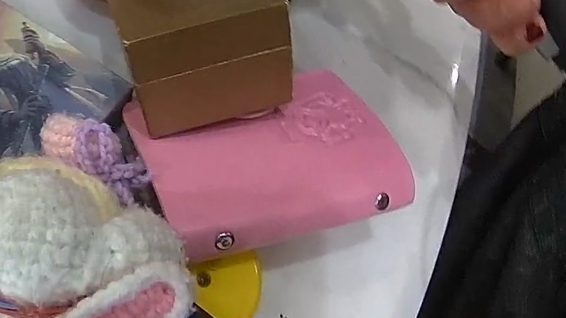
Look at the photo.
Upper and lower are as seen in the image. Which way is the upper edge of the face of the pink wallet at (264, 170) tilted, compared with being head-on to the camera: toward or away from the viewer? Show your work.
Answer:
Normal (right, down, forward): (0.22, -0.70, -0.68)
Result: away from the viewer
